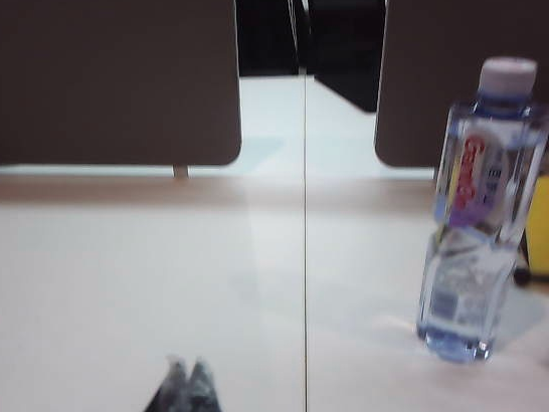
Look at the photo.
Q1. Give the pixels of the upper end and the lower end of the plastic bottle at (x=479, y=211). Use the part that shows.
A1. (x=510, y=57) and (x=448, y=359)

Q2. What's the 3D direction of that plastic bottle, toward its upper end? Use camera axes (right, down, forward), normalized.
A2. [-0.02, -0.88, -0.48]

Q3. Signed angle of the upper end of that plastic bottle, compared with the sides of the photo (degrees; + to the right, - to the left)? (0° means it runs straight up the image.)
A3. 12

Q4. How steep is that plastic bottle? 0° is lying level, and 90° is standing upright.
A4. 88 degrees

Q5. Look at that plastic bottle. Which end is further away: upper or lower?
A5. lower

